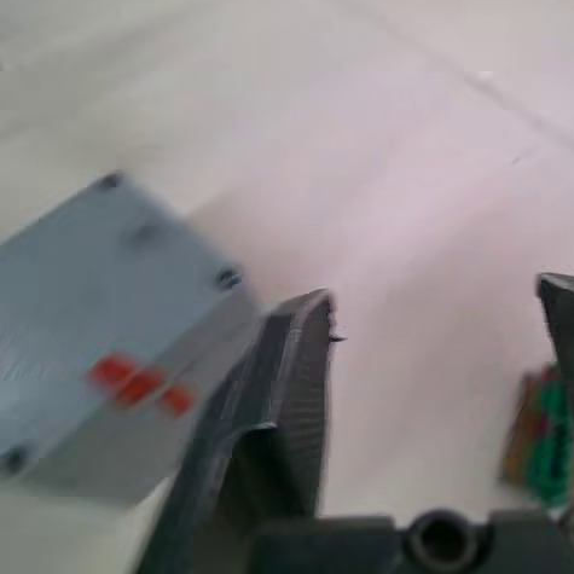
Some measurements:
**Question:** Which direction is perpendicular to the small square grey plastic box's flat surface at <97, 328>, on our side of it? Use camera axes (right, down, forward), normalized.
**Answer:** x=-0.06, y=-0.48, z=-0.88

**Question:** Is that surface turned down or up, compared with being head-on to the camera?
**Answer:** up

